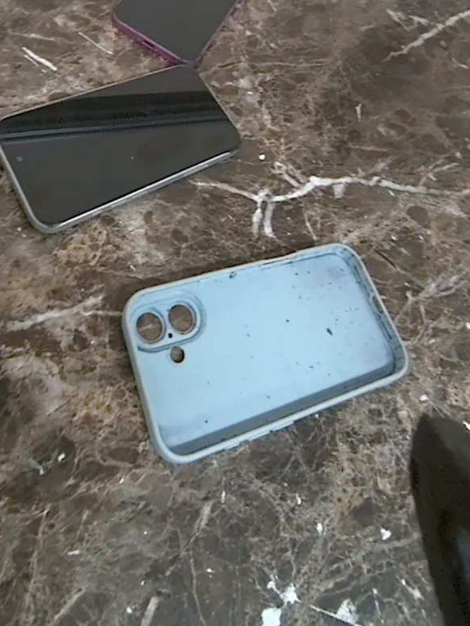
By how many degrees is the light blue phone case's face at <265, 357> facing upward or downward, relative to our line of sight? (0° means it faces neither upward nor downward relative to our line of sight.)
17° upward

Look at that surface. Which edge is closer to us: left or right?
the left edge

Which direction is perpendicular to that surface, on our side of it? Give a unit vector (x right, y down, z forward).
(0.37, -0.33, -0.87)

